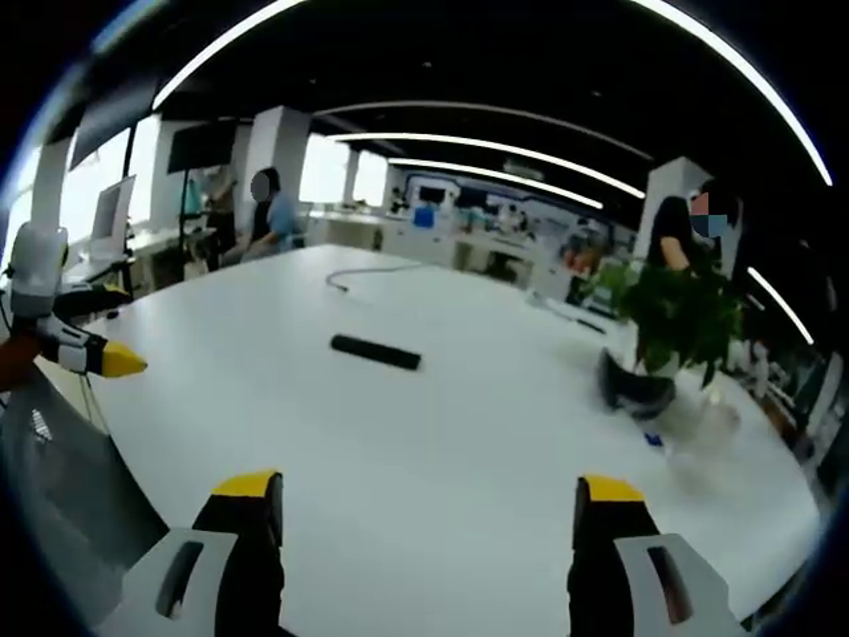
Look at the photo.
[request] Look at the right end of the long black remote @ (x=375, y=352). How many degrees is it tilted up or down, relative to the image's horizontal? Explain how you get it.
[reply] Ends: right (x=419, y=363); left (x=331, y=340)
Result: 15° down.
